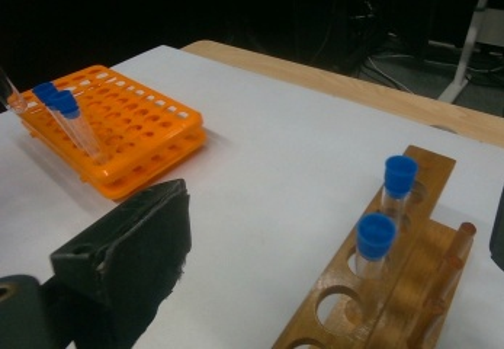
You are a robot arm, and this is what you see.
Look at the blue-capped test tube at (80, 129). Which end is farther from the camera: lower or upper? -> The lower end
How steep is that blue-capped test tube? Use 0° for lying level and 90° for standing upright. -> 80 deg
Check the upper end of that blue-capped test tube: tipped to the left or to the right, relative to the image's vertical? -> To the left
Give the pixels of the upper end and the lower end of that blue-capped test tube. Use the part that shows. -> (57, 92) and (101, 163)
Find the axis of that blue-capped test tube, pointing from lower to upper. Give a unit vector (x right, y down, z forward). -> [-0.04, -0.63, -0.77]
